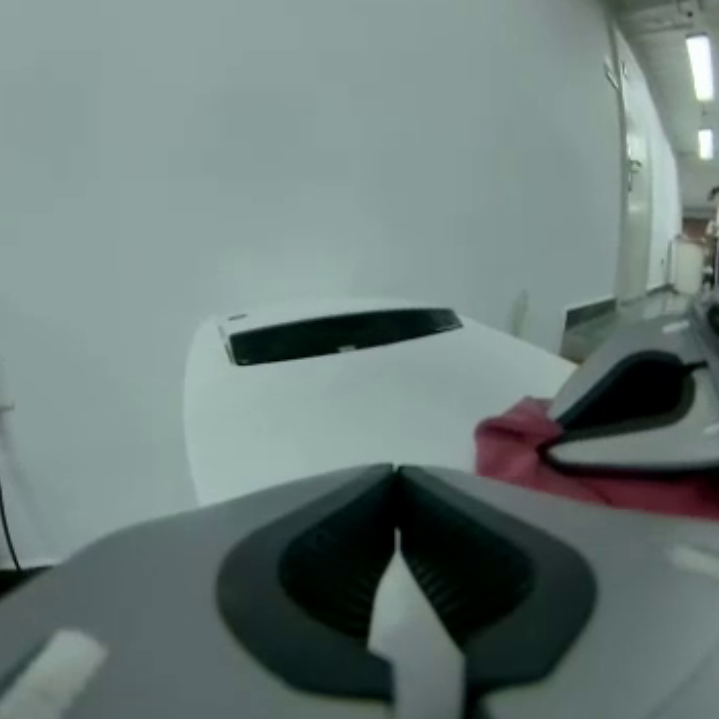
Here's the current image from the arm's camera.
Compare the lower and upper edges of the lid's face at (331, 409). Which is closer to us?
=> lower
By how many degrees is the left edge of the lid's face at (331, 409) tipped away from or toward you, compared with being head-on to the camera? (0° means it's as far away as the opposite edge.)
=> toward by 5°
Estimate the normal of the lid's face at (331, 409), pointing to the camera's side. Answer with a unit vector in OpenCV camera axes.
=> [0.10, -0.88, -0.46]
